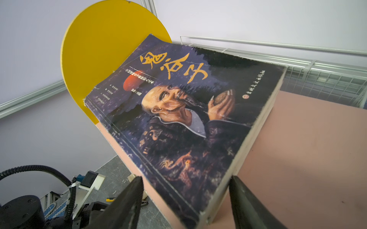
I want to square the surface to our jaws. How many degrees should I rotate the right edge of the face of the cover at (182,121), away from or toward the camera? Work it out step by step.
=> Normal (right, down, forward): x=-0.28, y=-0.56, z=-0.78
Line between the fingertips: x=1.00, y=0.00, z=0.00
Result: turn it away from the camera by 16°
